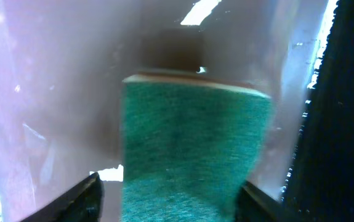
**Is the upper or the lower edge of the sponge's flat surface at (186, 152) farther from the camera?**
Lower.

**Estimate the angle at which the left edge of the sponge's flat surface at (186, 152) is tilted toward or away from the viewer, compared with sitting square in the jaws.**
Away by 2 deg.

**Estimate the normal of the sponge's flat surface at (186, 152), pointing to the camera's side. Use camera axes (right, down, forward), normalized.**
(0.03, 0.28, -0.96)

